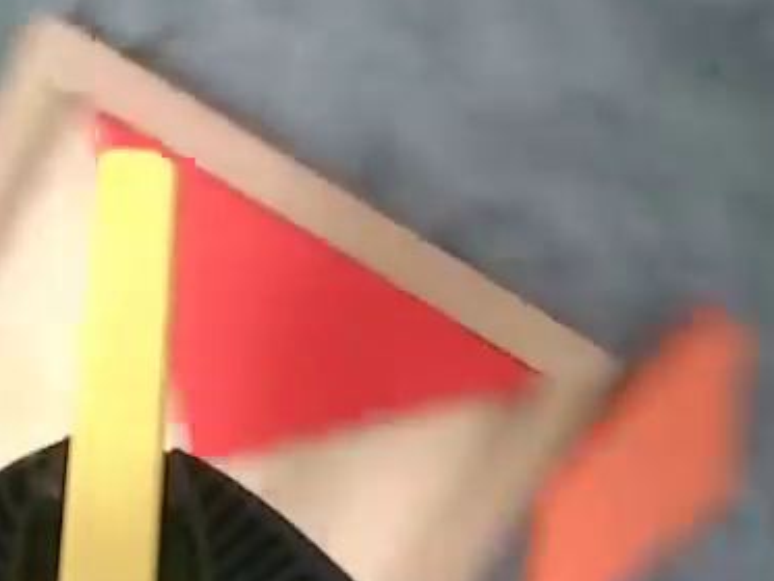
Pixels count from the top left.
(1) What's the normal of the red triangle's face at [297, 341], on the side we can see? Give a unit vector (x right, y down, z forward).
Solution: (0.26, 0.15, -0.95)
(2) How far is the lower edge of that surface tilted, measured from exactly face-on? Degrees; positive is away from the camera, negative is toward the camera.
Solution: 12
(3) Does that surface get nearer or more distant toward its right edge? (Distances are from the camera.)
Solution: more distant
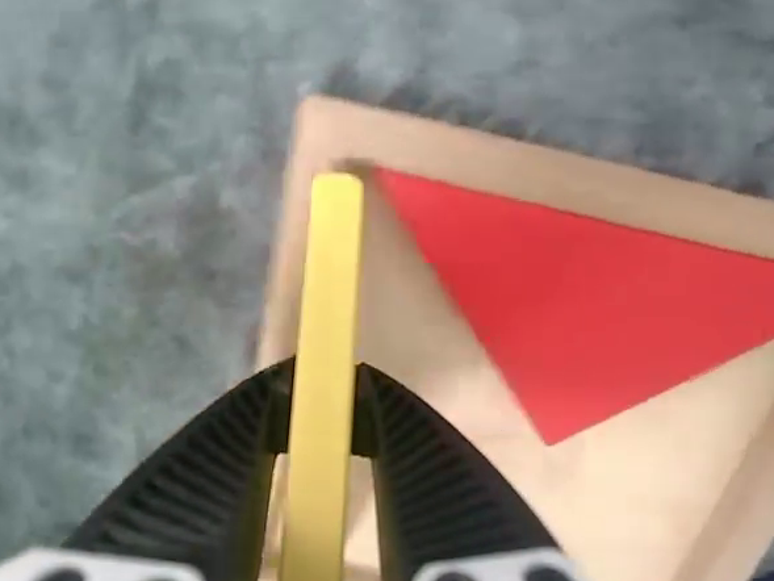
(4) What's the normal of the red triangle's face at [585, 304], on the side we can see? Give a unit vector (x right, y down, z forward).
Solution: (0.01, 0.35, -0.94)
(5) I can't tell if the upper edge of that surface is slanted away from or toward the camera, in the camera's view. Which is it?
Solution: toward
